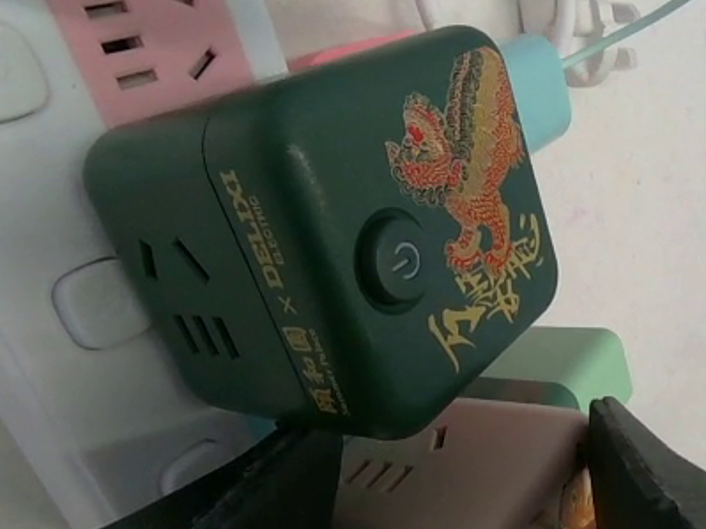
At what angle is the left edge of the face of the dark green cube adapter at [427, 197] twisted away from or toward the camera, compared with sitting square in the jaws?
Toward the camera by 48 deg.
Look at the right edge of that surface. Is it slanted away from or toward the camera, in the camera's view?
Away from the camera.
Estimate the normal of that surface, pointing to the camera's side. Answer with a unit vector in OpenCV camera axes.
x=0.60, y=0.00, z=-0.80
